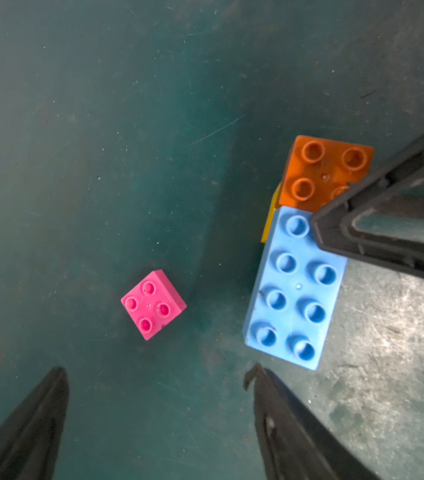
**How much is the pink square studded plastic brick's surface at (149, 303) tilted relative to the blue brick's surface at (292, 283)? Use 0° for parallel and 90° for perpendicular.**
4°.

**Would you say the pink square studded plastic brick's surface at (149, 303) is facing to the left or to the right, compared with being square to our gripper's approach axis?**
Left.

